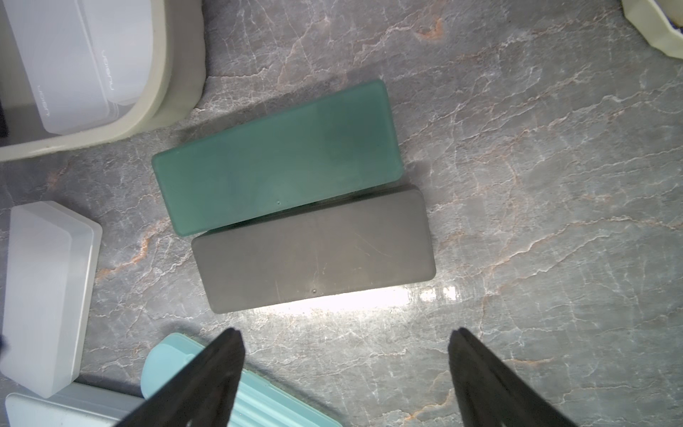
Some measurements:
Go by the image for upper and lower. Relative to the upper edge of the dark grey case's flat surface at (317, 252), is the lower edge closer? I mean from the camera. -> No
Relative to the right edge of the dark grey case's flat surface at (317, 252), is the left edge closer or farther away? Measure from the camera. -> Farther away
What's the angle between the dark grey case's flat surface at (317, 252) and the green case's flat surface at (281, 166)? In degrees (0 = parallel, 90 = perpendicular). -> 0°
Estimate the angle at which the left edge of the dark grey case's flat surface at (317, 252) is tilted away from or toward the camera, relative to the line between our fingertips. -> 7° away
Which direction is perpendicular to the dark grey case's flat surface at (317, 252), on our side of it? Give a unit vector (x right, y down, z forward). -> (-0.13, 0.20, -0.97)
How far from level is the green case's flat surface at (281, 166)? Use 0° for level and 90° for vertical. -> 0°
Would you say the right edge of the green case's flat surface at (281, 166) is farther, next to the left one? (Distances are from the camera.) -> No
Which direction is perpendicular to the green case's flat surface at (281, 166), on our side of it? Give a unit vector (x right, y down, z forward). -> (-0.12, 0.20, -0.97)
